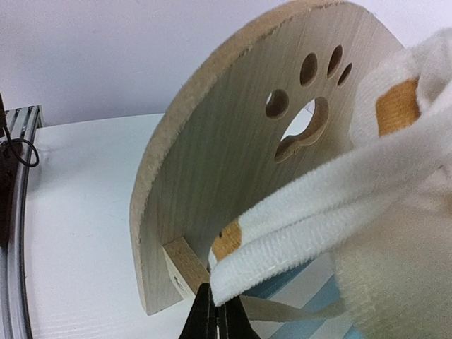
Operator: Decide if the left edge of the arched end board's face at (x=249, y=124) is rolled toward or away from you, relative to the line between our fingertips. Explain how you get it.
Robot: Normal (right, down, forward): [0.59, 0.60, -0.54]
Line between the fingertips: [1.00, -0.02, 0.03]
Result: toward
